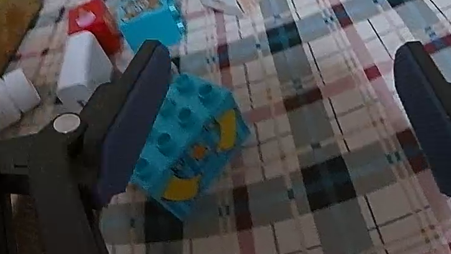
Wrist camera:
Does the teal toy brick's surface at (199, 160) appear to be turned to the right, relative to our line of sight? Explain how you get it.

Normal (right, down, forward): [0.75, 0.37, -0.55]
Result: Yes.

